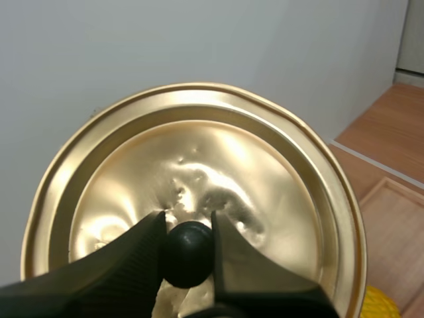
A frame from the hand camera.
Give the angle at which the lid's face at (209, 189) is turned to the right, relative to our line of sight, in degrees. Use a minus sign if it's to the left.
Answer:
-5
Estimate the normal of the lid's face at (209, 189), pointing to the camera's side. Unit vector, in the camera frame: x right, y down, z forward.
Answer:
x=-0.08, y=-0.11, z=-0.99
